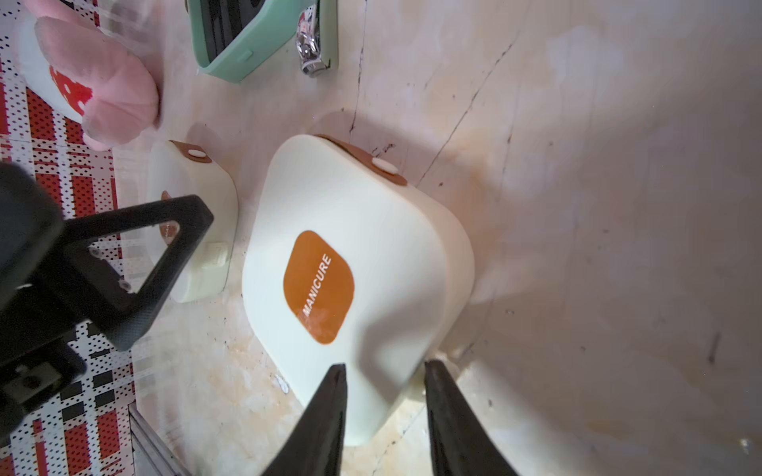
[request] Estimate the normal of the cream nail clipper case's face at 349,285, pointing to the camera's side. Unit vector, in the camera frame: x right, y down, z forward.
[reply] x=-0.55, y=0.08, z=-0.83
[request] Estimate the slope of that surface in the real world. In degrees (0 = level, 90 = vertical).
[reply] 2 degrees
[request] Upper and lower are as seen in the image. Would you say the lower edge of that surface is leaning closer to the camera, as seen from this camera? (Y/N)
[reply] N
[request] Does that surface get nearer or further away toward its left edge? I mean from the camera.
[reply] Further away
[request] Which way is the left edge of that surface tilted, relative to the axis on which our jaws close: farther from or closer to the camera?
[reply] Farther
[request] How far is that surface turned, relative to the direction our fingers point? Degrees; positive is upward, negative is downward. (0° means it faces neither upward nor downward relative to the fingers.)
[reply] 21
